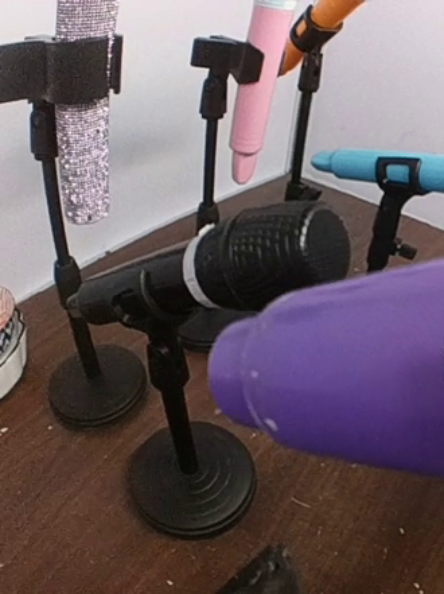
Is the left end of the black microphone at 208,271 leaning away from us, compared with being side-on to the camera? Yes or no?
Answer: yes
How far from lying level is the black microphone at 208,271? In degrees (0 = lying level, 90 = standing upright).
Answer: 30 degrees
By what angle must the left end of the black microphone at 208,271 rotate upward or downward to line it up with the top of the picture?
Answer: turn it upward by 15 degrees
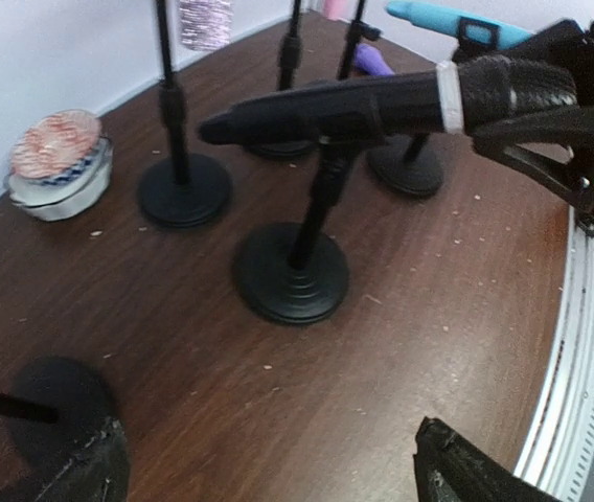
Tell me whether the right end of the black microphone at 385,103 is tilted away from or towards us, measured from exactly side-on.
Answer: towards us
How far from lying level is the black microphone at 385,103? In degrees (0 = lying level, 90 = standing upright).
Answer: 32 degrees
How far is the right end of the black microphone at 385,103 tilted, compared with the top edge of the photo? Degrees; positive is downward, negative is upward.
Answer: -6
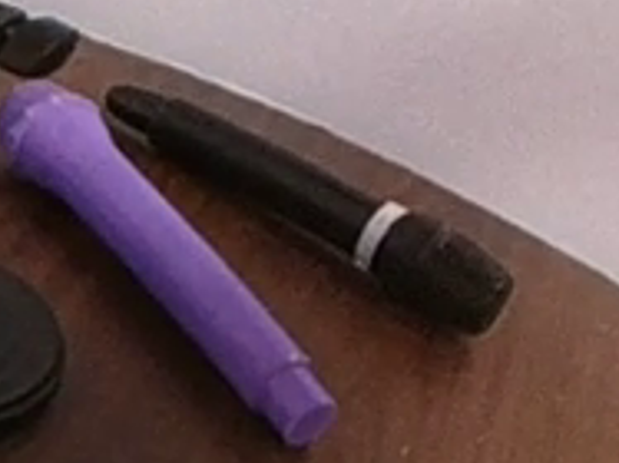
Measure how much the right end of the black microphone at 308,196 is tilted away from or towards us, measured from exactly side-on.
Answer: towards us by 23 degrees
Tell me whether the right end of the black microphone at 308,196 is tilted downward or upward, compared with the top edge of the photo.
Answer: downward
